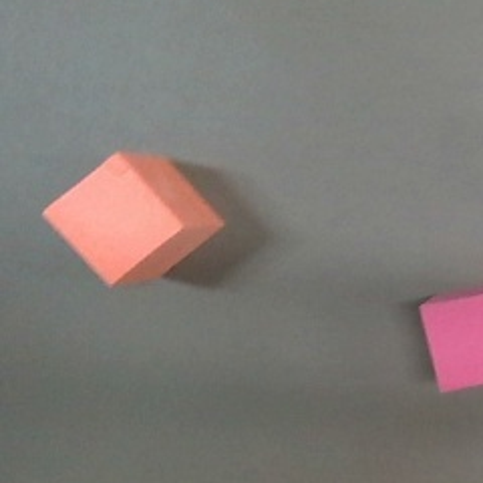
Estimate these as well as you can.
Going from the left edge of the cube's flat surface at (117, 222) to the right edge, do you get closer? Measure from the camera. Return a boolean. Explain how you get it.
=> Normal (right, down, forward): (-0.40, 0.07, -0.91)
Result: true
